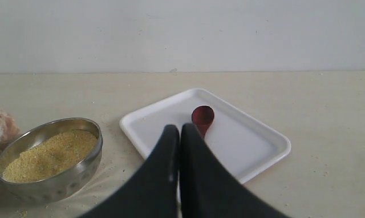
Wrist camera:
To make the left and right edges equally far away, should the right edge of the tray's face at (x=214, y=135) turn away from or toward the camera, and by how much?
Turn it away from the camera by 5 degrees.
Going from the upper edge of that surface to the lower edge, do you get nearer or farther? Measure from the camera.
Nearer.
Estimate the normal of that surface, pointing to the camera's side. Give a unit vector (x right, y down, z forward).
x=-0.11, y=-0.84, z=-0.53
